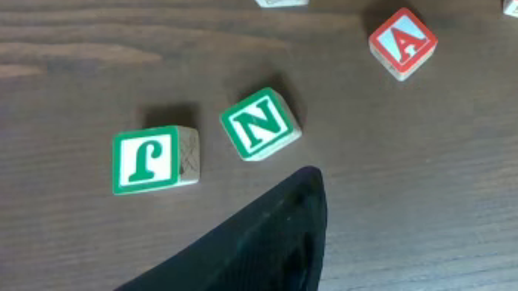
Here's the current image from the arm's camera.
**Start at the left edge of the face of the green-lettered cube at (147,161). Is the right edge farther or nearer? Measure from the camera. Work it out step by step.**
Normal (right, down, forward): [-0.23, -0.04, -0.97]
Result: Nearer.

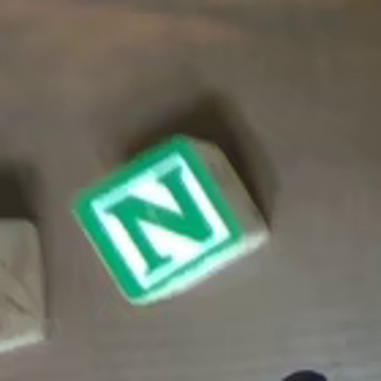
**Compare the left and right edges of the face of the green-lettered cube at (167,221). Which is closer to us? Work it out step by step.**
Normal (right, down, forward): [-0.26, -0.02, -0.97]
Result: The right edge.

